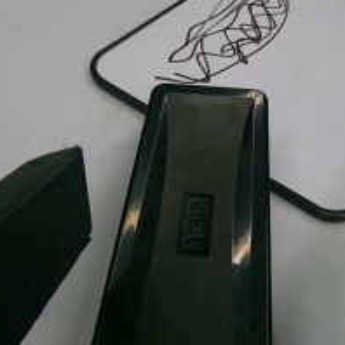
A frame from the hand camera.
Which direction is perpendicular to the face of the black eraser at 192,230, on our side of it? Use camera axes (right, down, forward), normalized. x=-0.06, y=-0.55, z=-0.83
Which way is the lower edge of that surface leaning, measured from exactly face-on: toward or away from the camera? Toward the camera
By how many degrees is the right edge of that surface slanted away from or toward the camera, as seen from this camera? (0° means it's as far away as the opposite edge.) Toward the camera by 1 degree
